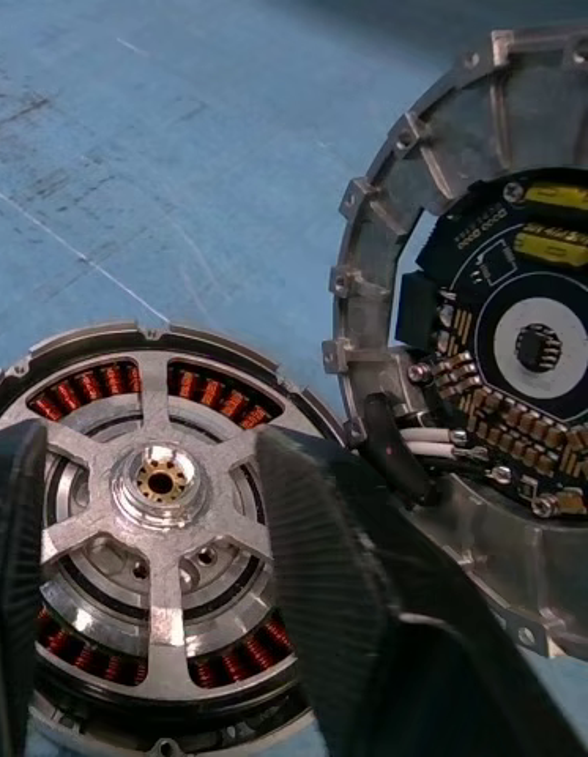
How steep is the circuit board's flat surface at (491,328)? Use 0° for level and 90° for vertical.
76°
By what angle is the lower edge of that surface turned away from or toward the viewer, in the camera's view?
6° away from the viewer
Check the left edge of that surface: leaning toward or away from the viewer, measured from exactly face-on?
away from the viewer
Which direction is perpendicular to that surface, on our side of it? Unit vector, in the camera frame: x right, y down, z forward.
(-0.71, 0.14, -0.69)
